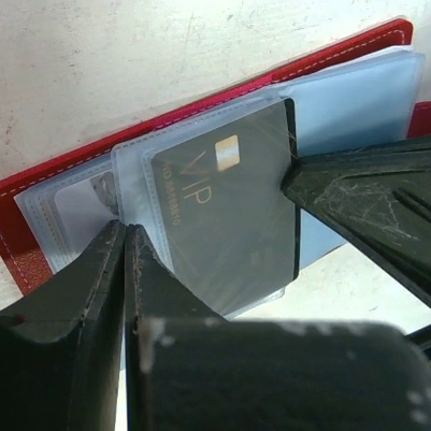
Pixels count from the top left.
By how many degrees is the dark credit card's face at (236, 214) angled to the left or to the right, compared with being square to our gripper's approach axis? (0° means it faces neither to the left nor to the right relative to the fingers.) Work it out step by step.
Normal (right, down, forward): [0.50, 0.52, -0.69]
Fingers: [-0.08, -0.82, 0.57]
Result: Right by 25°
